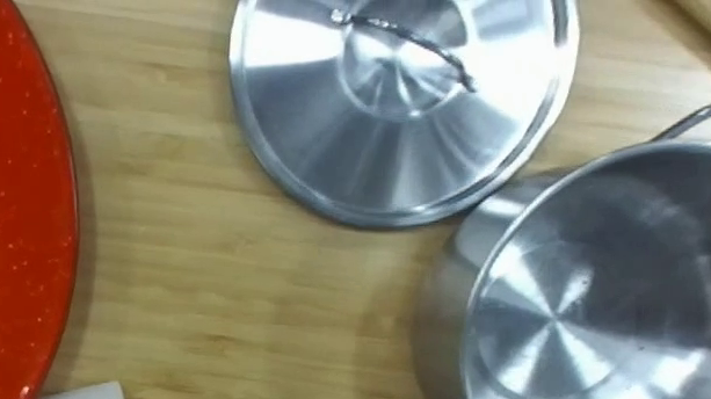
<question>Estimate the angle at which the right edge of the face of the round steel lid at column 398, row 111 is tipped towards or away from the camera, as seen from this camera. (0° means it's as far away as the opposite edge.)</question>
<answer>19 degrees away</answer>
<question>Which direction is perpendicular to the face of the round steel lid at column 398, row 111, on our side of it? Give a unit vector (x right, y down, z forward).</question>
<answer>(0.29, -0.02, -0.96)</answer>
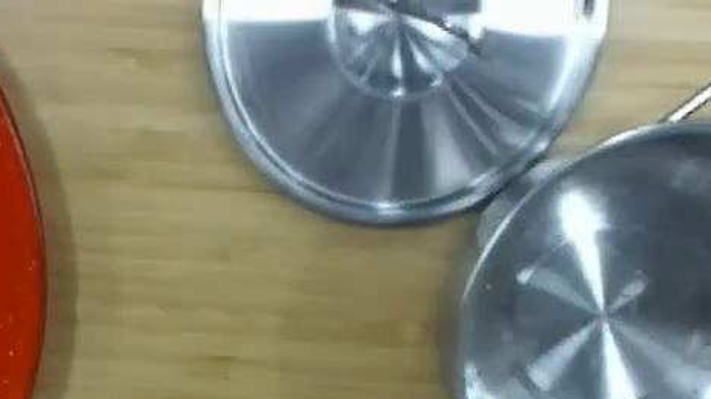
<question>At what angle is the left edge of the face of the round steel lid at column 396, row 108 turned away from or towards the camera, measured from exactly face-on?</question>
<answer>7 degrees towards</answer>
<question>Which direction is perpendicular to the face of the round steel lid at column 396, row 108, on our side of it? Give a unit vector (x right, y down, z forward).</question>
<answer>(0.09, 0.05, -1.00)</answer>
